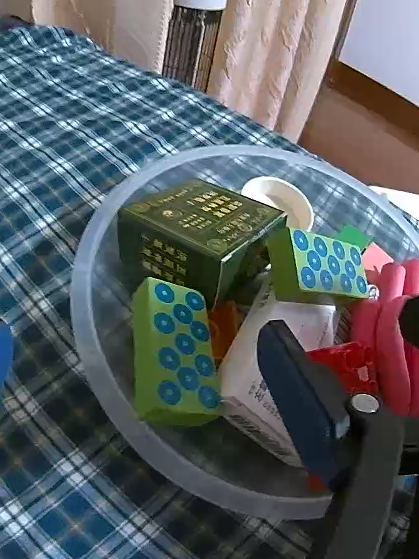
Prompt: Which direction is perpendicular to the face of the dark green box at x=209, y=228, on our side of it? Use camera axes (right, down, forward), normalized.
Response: [0.16, -0.78, -0.60]

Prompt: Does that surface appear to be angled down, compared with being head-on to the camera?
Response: no

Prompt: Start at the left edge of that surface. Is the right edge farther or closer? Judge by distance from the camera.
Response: farther

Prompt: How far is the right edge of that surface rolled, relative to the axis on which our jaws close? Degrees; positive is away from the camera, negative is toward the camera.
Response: 2

